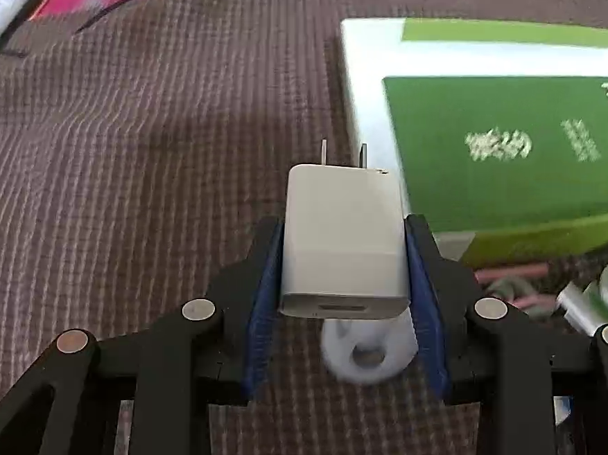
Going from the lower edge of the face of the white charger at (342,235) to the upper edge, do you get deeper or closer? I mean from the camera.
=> Deeper.
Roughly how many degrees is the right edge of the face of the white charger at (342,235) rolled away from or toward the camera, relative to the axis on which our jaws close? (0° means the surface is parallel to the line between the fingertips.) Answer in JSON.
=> {"direction": "away", "degrees": 4}
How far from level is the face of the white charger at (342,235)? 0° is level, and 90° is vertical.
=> 5 degrees.
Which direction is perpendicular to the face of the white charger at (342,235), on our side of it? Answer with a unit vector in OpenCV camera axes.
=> (0.01, -0.40, -0.92)
